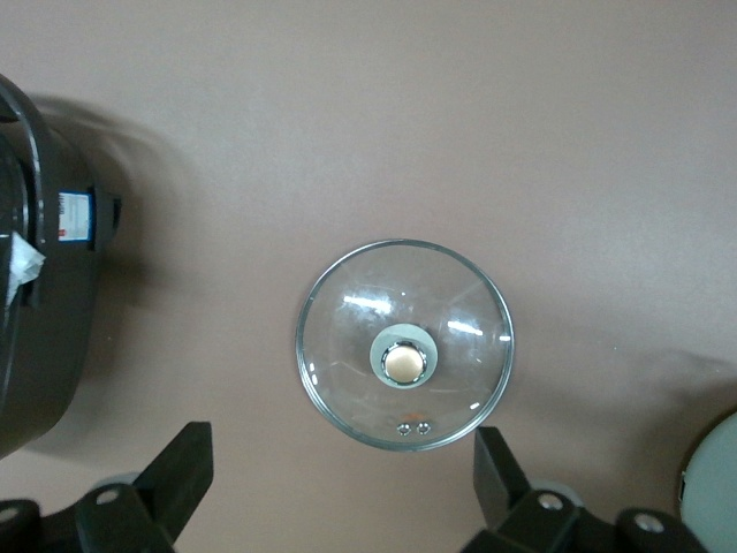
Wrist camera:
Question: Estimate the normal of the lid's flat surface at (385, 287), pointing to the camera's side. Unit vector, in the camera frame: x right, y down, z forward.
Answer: (-0.07, 0.10, -0.99)

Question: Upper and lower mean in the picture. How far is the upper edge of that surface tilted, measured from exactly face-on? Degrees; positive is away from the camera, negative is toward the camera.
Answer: -7

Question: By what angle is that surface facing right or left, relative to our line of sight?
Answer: 2 degrees left.

